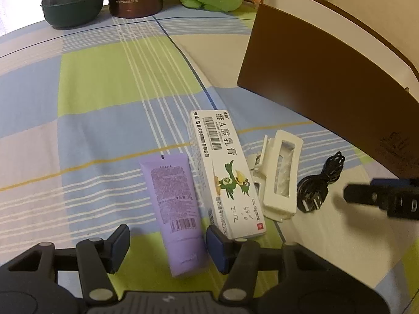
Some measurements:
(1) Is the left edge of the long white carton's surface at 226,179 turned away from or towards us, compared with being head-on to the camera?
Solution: Towards.
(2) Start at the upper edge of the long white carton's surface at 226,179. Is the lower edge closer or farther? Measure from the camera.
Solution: Closer.
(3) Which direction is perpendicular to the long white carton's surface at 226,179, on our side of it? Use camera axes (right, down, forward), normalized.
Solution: [0.20, -0.54, -0.82]
